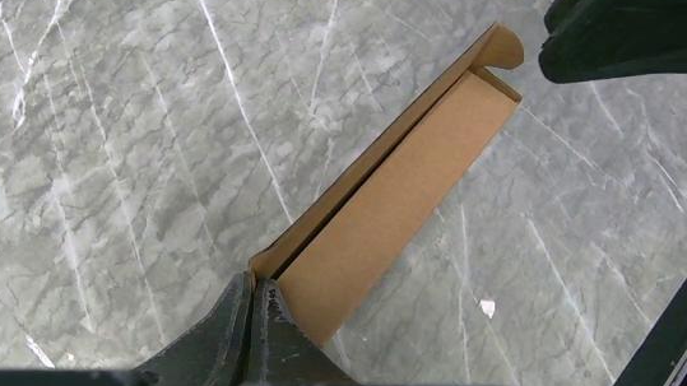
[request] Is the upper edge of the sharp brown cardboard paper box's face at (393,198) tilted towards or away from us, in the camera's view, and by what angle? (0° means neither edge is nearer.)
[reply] 22 degrees away
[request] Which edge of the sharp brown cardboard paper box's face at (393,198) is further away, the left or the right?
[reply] right
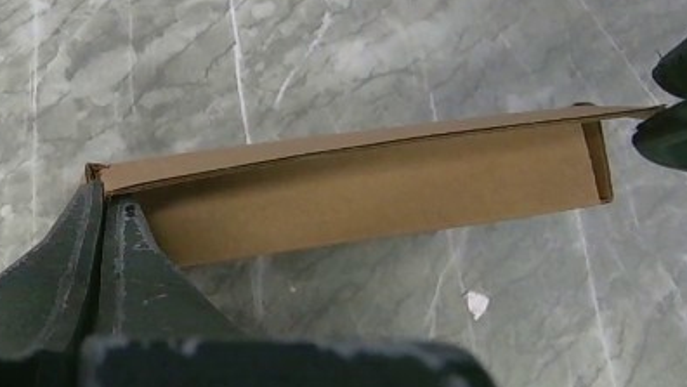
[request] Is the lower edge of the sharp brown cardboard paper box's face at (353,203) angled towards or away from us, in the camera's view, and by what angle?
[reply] 21 degrees away
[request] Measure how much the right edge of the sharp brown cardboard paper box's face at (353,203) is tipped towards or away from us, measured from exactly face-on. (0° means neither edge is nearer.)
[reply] 29 degrees away
